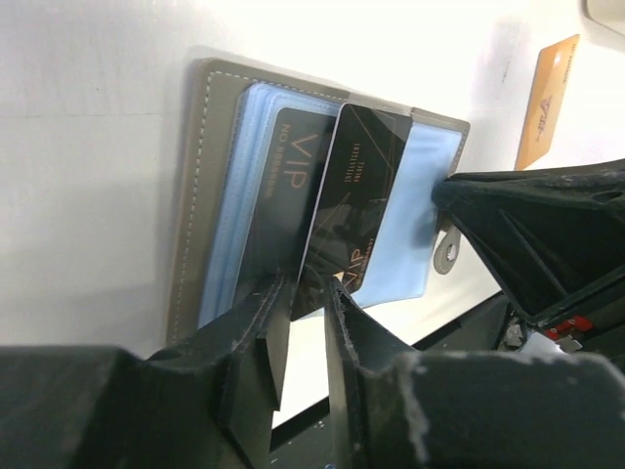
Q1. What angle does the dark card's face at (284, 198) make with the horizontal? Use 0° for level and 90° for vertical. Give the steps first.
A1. Normal (right, down, forward): x=0.57, y=0.42, z=-0.70
Up: x=0.63, y=0.40, z=-0.67
Result: 4°.

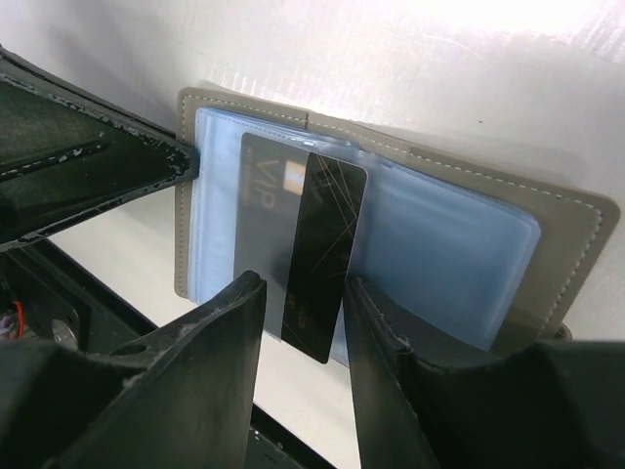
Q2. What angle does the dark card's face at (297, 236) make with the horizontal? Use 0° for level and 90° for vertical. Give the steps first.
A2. Normal (right, down, forward): x=-0.47, y=0.31, z=-0.83
Up: x=-0.46, y=0.36, z=-0.82
Result: 3°.

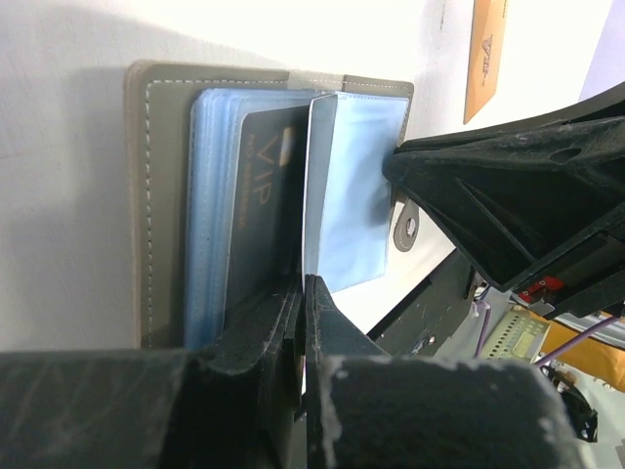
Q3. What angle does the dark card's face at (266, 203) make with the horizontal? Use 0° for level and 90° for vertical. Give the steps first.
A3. Normal (right, down, forward): x=0.80, y=0.30, z=-0.52
Up: x=0.74, y=0.34, z=-0.58
Result: 5°.

